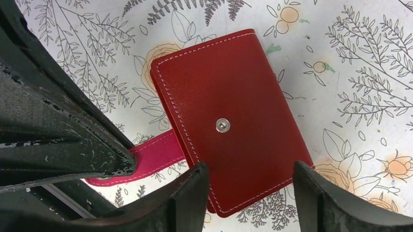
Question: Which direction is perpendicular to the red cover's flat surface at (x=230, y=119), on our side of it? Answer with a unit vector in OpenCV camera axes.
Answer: (0.06, -0.16, -0.99)

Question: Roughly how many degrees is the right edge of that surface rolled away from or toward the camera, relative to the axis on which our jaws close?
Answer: away from the camera by 14 degrees

